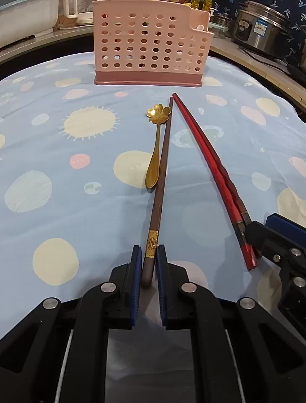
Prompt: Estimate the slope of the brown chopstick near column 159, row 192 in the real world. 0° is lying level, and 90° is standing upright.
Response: 1°

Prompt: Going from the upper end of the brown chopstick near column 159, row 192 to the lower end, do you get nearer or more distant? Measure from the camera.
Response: Nearer

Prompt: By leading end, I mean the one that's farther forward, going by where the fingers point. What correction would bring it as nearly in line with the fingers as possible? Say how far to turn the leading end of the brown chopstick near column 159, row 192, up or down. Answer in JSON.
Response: {"turn": "down", "degrees": 42}

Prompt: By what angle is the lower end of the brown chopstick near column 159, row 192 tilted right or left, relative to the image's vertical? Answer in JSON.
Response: {"direction": "left", "degrees": 8}

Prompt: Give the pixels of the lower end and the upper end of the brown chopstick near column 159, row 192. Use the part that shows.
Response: column 145, row 287 and column 171, row 96

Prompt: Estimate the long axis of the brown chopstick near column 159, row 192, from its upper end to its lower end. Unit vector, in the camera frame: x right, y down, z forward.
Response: (-0.13, 0.83, -0.54)

